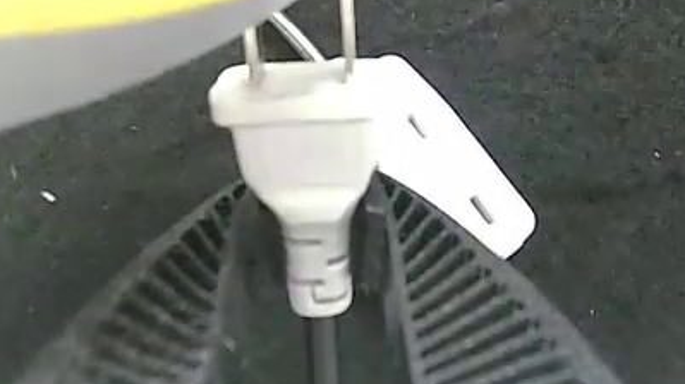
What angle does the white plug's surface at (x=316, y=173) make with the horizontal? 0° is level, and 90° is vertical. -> 42°.
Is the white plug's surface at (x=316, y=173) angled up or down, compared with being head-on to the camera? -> Down.
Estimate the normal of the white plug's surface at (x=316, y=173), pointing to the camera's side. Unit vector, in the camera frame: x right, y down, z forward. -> x=0.02, y=0.50, z=-0.87
